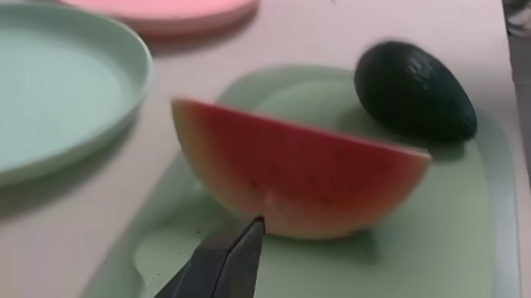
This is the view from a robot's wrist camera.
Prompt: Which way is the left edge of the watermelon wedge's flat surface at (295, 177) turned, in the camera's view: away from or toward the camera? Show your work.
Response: Normal (right, down, forward): x=-0.24, y=0.33, z=-0.91
Result: Away

